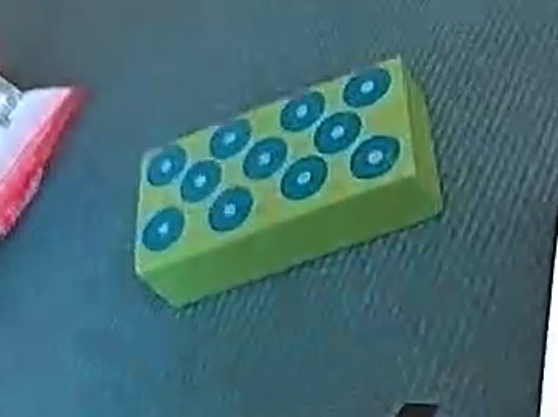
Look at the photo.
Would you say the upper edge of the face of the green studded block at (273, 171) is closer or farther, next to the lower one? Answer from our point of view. farther
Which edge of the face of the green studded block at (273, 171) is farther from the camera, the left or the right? left
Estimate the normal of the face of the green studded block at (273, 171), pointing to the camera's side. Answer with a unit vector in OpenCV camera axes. (-0.48, -0.50, -0.72)
